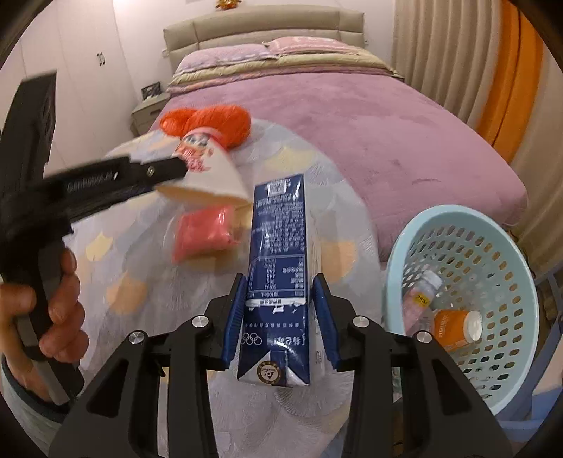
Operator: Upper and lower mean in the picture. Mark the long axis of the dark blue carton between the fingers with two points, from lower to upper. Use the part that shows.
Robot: column 272, row 386 and column 281, row 173
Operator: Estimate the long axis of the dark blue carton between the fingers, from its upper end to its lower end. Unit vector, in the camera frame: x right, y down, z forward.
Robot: [-0.03, 0.84, -0.54]
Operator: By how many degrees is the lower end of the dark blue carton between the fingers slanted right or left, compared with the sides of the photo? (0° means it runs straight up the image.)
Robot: 2 degrees left
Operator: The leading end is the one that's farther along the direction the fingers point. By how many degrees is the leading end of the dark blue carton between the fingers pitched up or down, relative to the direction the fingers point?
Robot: 43 degrees up
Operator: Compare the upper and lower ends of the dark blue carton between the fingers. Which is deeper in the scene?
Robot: the upper end
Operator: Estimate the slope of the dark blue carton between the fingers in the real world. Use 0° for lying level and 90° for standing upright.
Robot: 1 degree
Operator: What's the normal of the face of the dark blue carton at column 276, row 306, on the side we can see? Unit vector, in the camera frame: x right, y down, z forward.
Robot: [-0.28, -0.53, -0.80]
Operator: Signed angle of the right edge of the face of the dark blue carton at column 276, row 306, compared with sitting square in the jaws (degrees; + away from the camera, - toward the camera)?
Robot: -17
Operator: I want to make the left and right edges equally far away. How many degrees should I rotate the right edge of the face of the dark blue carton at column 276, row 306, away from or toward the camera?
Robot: turn it 18 degrees away from the camera
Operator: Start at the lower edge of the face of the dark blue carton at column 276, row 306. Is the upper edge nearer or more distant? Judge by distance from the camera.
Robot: more distant
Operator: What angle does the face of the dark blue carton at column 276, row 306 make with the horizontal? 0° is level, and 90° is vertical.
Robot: 13 degrees
